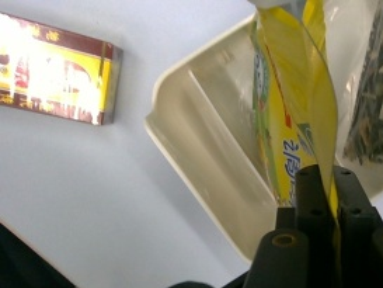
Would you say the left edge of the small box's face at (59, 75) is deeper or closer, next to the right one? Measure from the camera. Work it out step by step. Normal (right, down, forward): [-0.09, 0.15, -0.98]
Result: deeper
